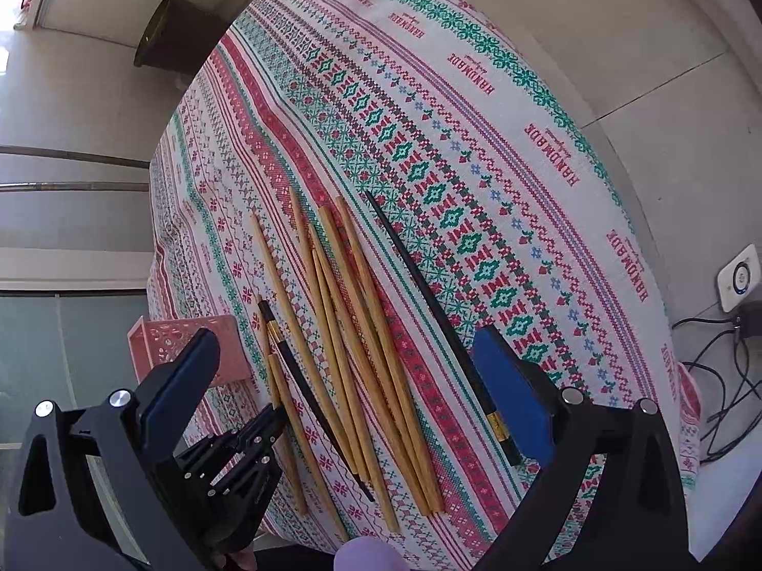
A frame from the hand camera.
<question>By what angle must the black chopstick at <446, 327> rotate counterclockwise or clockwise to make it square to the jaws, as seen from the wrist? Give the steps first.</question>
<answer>Ends: upper <366, 190>; lower <516, 465>
Axis, lower to upper (right, down, forward): (-0.47, -0.86, 0.19)
Fingers: (-0.10, -0.38, 0.92)
Result: turn it 32° clockwise</answer>
